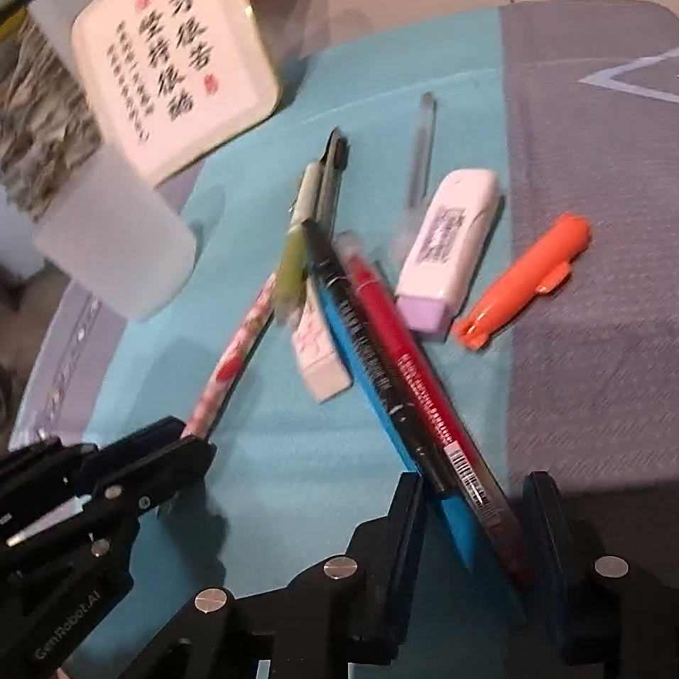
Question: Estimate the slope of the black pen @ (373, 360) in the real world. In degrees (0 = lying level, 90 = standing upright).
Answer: 3 degrees

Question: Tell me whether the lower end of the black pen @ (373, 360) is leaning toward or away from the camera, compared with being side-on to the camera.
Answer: toward the camera

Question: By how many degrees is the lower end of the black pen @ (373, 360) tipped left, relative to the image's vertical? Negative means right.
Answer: -28

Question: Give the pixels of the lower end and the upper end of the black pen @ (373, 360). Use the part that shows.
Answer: (449, 496) and (305, 220)

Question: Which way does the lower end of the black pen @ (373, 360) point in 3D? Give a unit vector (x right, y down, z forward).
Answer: [0.34, 0.70, -0.63]

